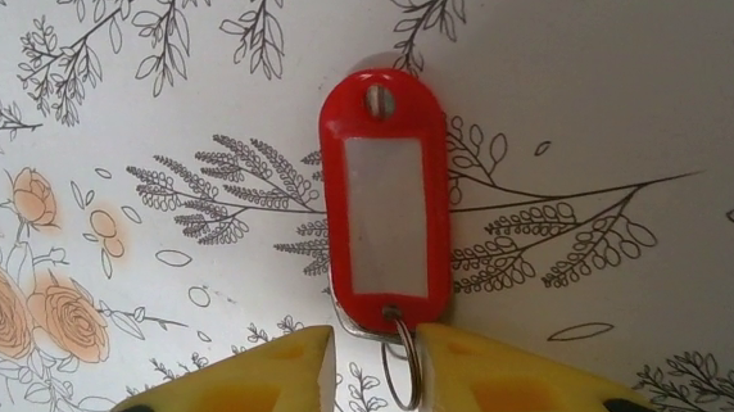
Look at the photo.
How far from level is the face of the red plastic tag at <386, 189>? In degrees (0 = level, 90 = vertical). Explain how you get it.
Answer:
Normal (right, down, forward): (-0.32, 0.40, -0.86)
Up: (-0.39, 0.38, -0.84)
Result: 4 degrees.
